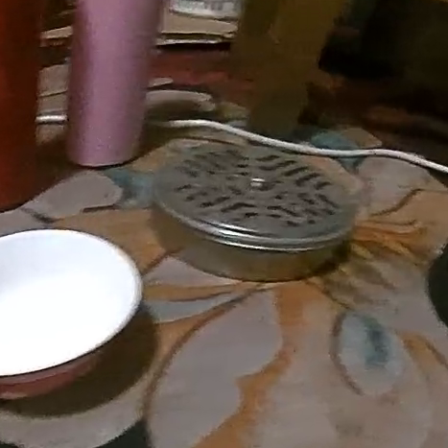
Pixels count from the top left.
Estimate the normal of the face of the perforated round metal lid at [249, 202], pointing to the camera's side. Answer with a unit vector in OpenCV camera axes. (0.15, -0.83, -0.53)
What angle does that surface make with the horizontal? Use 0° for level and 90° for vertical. 2 deg
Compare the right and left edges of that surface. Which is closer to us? left
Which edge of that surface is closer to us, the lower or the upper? lower
